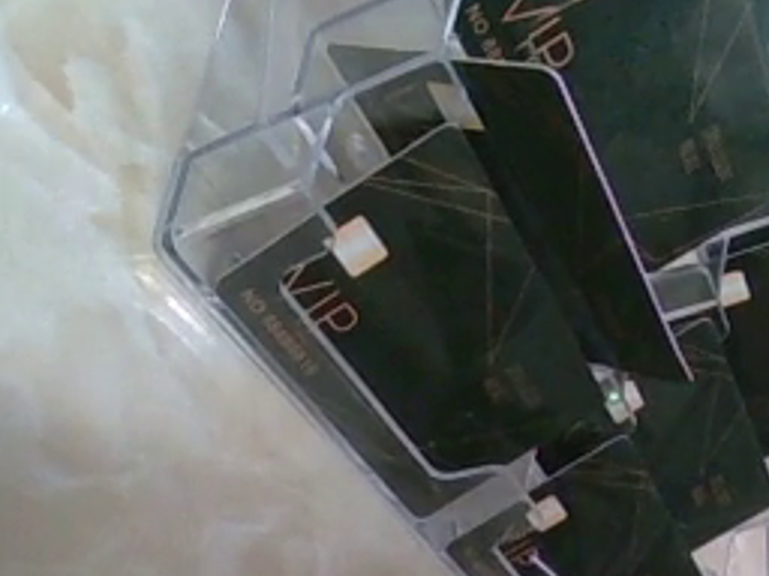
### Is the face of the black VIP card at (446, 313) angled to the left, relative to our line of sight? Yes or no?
No

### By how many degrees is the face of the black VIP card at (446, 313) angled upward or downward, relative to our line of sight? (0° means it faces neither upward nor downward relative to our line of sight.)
Down by 35°

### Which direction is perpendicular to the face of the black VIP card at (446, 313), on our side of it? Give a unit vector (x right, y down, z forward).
(0.31, 0.52, -0.80)

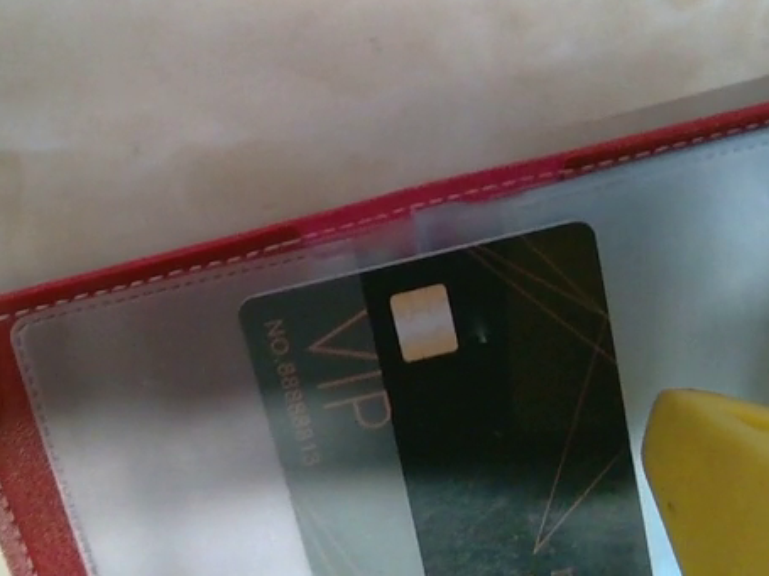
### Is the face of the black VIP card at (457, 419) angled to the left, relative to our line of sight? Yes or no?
No

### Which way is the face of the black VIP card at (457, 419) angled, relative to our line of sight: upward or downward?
Down

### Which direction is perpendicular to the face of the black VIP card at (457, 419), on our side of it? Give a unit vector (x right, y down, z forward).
(0.14, 0.30, -0.94)

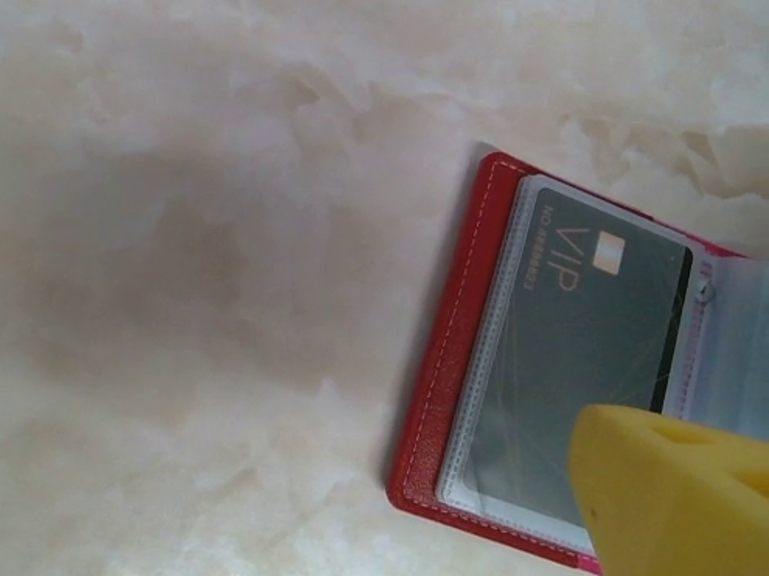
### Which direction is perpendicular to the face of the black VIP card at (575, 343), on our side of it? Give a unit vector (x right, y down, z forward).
(0.35, -0.02, -0.94)

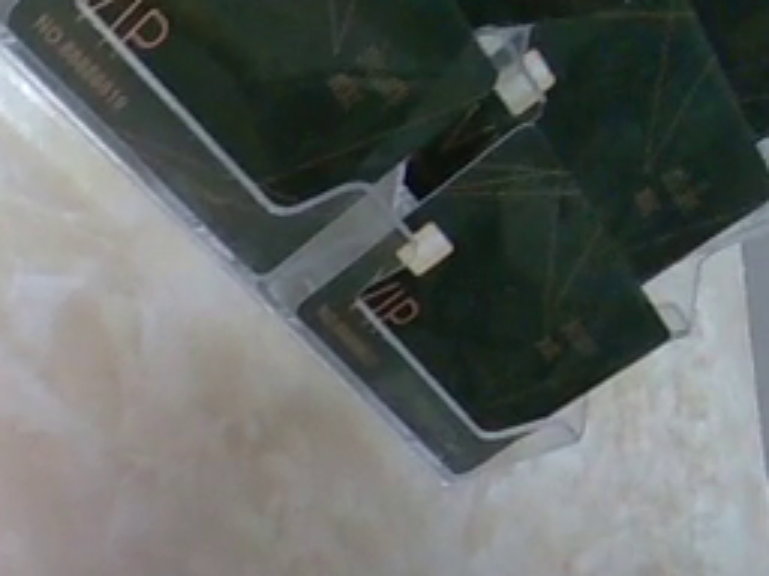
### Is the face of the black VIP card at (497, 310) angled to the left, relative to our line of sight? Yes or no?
No

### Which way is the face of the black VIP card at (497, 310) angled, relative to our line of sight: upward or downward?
Down

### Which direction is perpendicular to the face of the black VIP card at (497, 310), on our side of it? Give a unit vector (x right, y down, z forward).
(0.42, 0.55, -0.72)

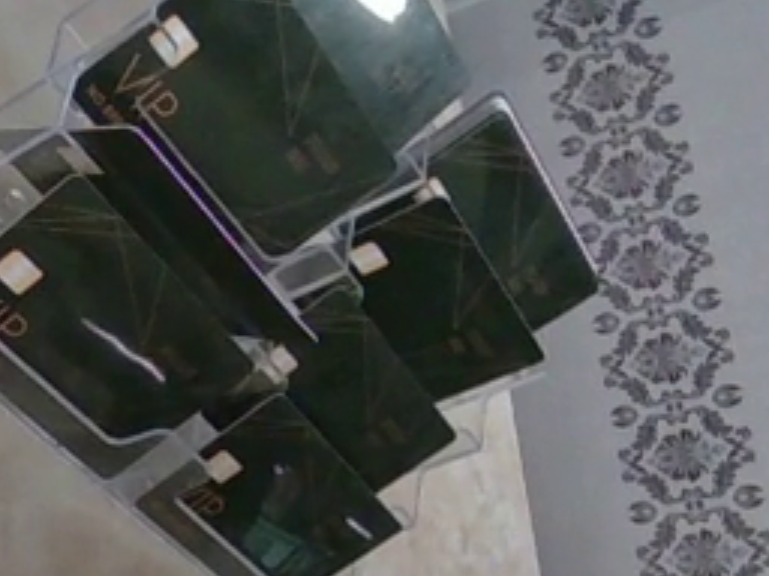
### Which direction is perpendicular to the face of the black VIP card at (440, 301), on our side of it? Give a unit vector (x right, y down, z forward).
(0.20, 0.65, -0.73)

